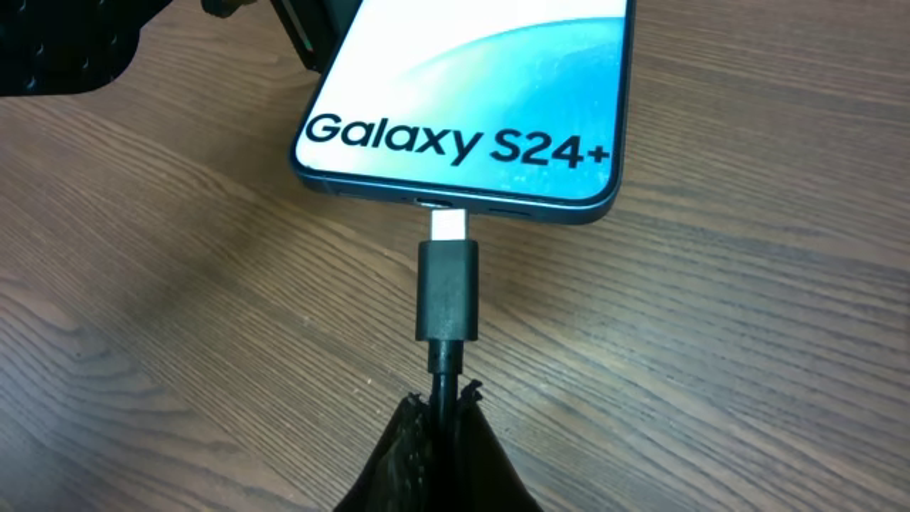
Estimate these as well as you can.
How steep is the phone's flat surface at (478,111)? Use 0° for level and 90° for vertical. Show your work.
Normal (right, down, forward): [-0.12, -0.38, -0.92]
Up: [-0.21, -0.33, -0.92]
Result: 6°

